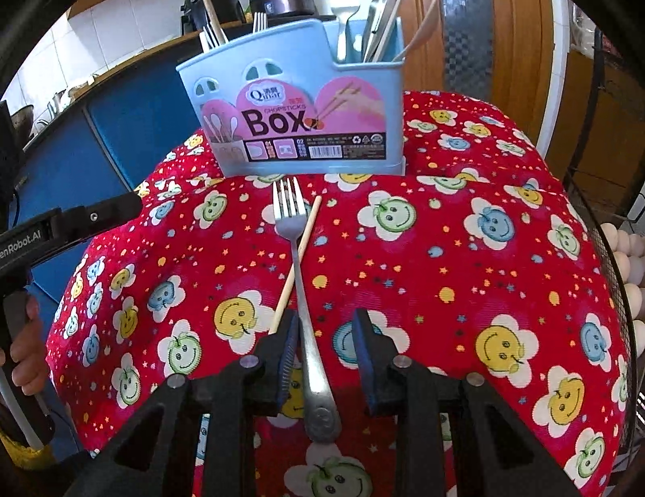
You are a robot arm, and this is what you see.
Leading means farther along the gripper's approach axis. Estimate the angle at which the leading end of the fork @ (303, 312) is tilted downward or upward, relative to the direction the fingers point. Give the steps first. Ends: upper (285, 178); lower (328, 443)
Axis, lower to upper (right, down, forward): (-0.18, -0.73, 0.66)
Fingers: (0.00, -0.24, 0.97)
Result: Up by 34 degrees.
